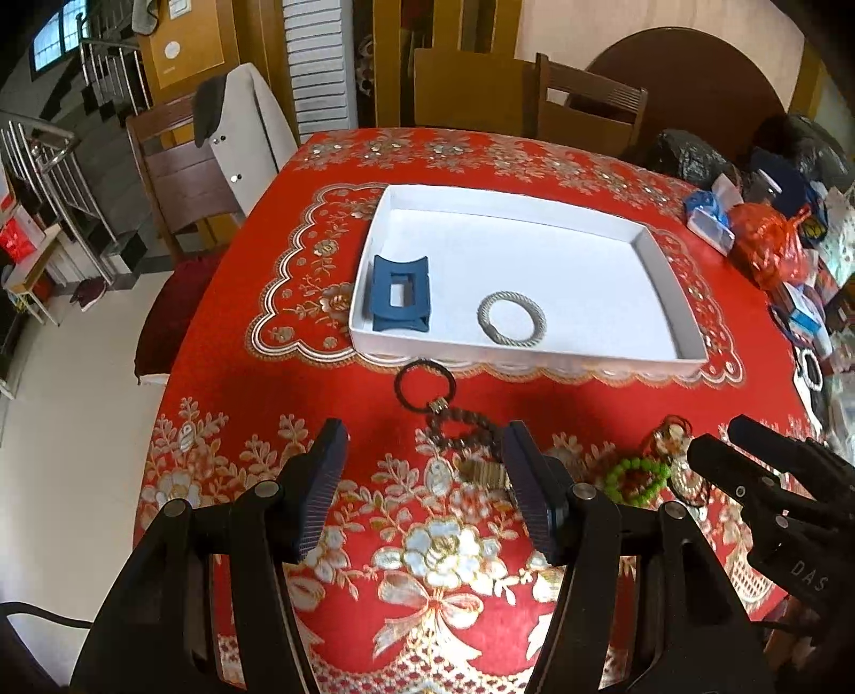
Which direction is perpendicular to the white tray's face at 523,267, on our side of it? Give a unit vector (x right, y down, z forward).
[0.05, -0.54, -0.84]
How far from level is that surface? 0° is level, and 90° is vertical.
0 deg
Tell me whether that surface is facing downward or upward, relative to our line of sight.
upward
